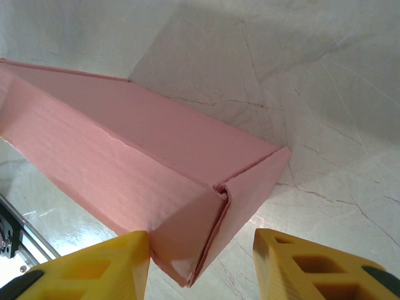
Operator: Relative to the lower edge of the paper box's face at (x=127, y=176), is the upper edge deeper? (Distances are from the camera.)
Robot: no
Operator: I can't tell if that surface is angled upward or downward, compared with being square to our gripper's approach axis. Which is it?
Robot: up
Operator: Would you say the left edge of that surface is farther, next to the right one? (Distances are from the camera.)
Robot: yes
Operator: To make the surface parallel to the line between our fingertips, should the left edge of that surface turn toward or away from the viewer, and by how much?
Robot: turn it 28 deg toward the viewer
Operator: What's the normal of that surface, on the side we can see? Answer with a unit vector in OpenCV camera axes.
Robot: [-0.46, 0.13, -0.88]
